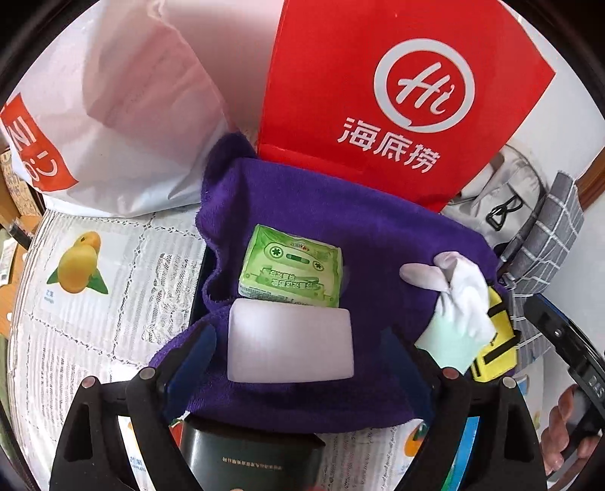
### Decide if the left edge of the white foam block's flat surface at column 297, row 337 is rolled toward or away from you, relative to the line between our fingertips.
toward

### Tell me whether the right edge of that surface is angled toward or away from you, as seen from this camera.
away

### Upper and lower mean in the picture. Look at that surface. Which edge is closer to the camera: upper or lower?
lower

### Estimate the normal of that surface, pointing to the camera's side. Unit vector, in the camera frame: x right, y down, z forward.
(0.41, -0.55, -0.72)

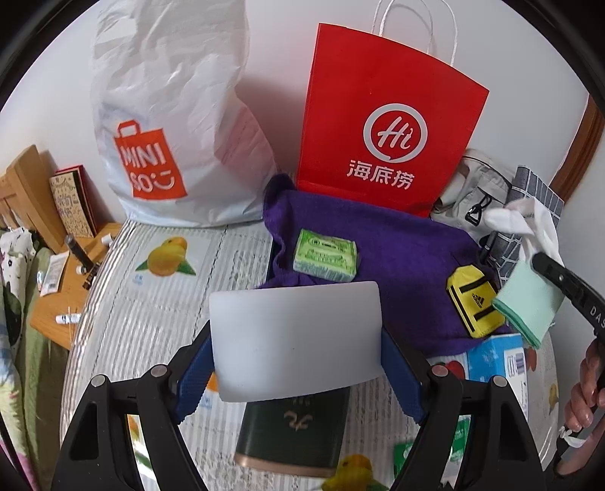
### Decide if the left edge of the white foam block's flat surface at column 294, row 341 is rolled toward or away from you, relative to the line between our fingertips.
toward

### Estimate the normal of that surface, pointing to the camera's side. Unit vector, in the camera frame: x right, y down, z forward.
(0.19, -0.24, -0.95)

